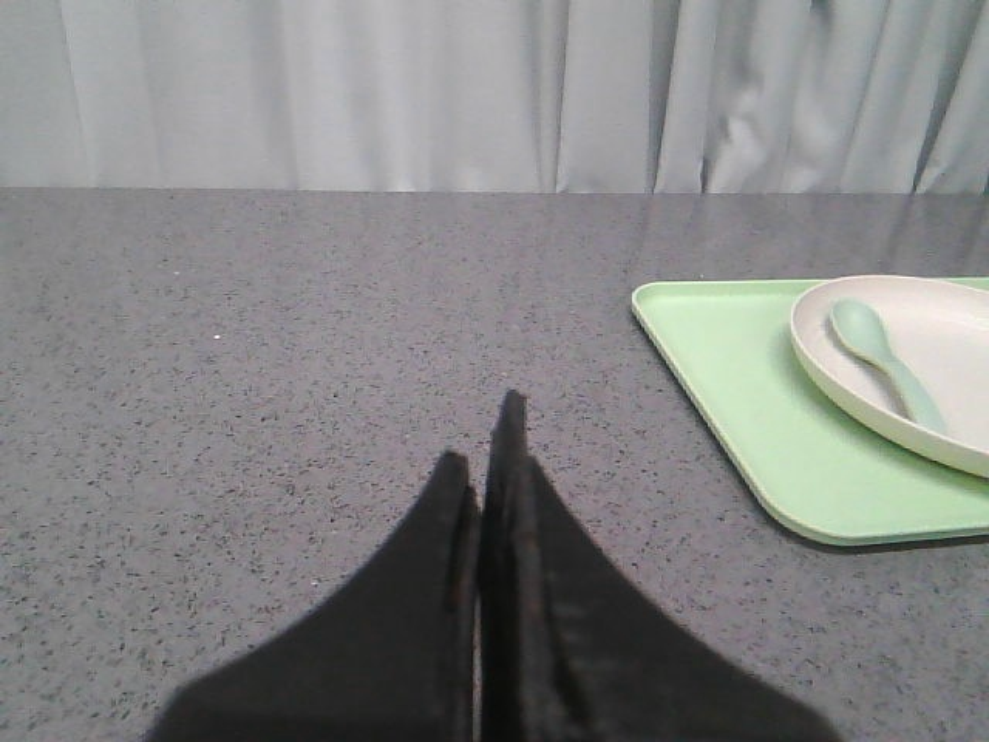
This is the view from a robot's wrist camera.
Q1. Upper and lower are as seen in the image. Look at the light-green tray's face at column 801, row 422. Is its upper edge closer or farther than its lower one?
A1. Farther

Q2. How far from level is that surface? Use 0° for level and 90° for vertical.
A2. 0°

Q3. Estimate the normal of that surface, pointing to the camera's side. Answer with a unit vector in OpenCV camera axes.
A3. (0.06, -0.84, -0.54)

